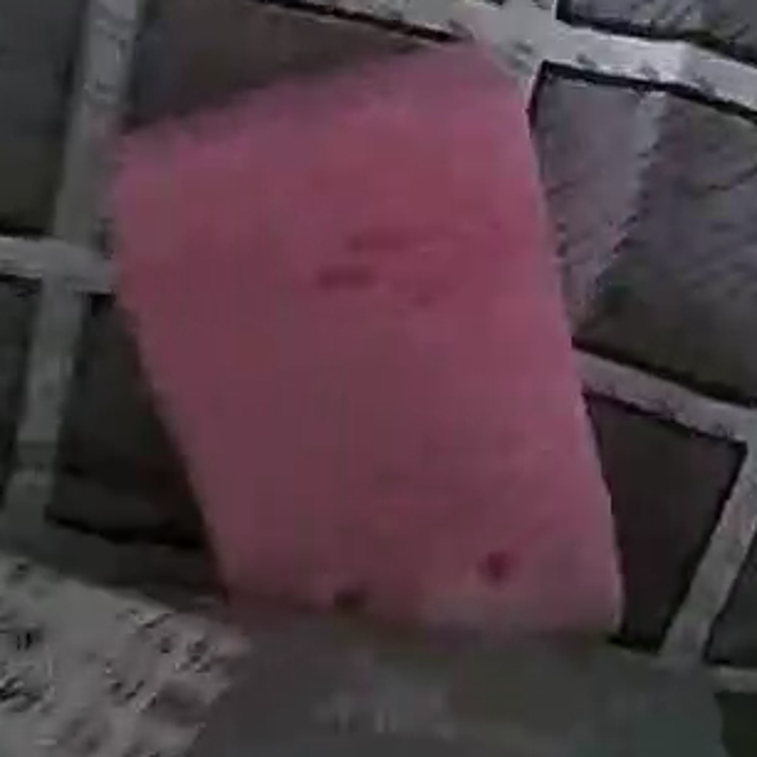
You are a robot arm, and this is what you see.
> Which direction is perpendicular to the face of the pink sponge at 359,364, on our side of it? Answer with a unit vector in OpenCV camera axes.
x=0.05, y=0.47, z=-0.88
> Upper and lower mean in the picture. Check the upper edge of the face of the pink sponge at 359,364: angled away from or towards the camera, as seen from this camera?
towards
